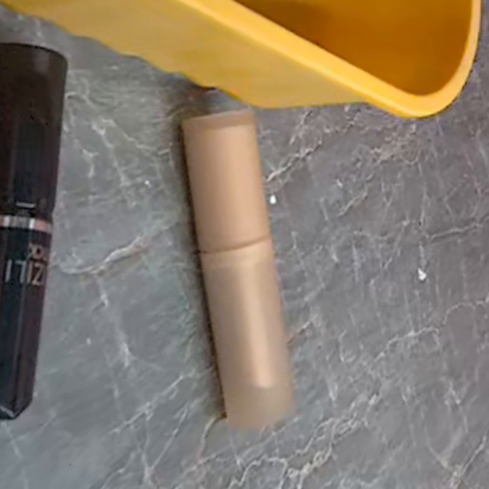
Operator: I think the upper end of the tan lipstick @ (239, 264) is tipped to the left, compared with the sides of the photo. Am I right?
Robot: yes
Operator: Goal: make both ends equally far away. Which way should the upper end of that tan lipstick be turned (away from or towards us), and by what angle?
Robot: turn it away from us by 6 deg
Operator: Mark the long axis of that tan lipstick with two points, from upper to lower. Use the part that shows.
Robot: (216, 107) and (262, 429)
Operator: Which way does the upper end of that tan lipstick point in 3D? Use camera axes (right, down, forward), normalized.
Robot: (-0.17, -0.98, -0.08)
